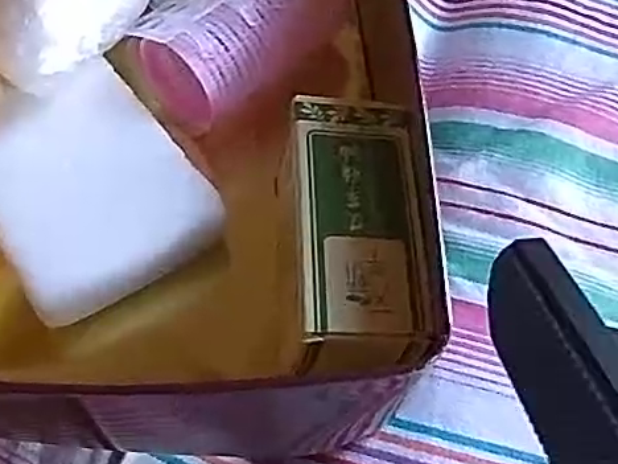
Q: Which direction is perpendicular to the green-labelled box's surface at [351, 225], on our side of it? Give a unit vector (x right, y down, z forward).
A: [0.06, -0.50, -0.86]
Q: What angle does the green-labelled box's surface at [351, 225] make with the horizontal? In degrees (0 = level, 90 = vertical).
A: 2 degrees.
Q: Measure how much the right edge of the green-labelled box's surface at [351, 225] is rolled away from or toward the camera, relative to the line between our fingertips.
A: 2 degrees toward.
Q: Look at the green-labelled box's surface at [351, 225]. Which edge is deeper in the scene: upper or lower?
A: Upper.
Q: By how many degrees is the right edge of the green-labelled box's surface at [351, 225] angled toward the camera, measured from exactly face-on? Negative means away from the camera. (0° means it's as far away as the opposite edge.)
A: -7
